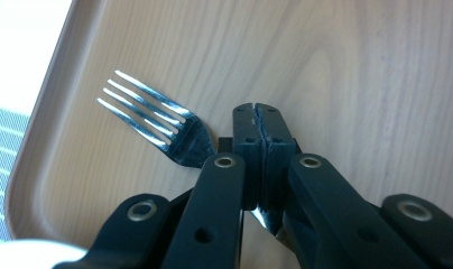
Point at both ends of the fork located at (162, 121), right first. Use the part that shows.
(209, 158) and (109, 78)

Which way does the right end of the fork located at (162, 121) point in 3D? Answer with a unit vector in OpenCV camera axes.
(0.75, 0.55, -0.36)

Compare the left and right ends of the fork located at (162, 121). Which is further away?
the left end

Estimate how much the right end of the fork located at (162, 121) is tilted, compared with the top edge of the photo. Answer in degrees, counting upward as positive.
-39

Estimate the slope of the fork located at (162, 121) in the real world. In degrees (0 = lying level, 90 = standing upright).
1 degree

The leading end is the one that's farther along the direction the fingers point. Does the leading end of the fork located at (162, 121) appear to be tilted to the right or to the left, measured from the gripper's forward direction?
to the left

